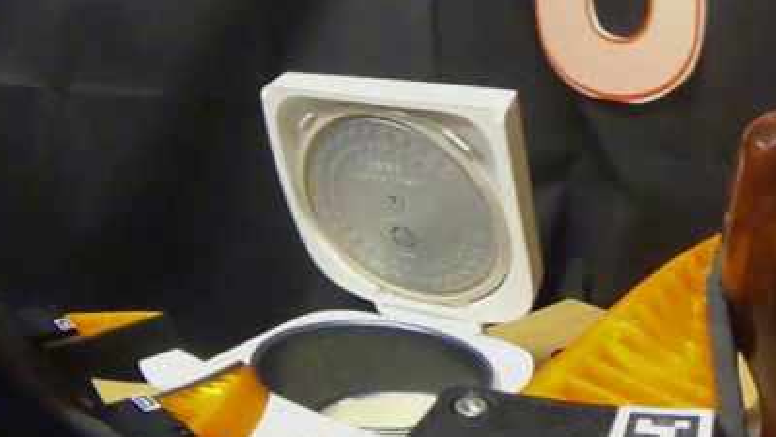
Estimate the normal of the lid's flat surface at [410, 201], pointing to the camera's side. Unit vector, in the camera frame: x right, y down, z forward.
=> [-0.43, 0.44, -0.79]
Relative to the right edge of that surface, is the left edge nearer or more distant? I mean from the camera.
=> More distant
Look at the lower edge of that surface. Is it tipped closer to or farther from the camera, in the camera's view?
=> Farther
